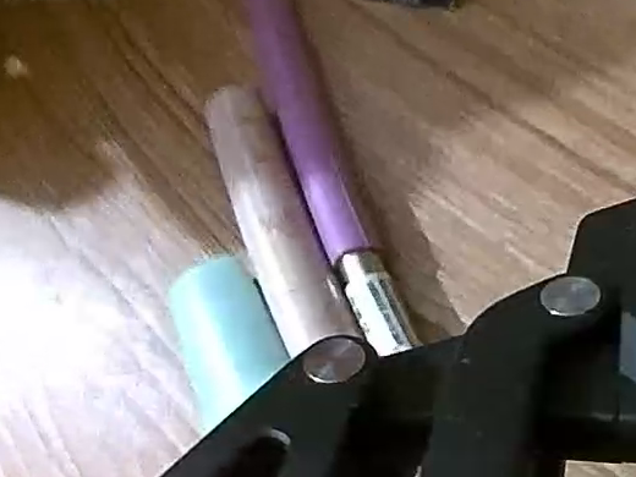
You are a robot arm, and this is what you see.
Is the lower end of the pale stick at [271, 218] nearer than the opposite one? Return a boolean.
True

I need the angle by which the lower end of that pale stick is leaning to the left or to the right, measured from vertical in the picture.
21 degrees to the right

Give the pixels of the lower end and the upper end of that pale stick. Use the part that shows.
[326, 346] and [227, 86]

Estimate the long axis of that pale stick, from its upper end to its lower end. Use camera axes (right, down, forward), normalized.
[0.34, 0.82, -0.47]

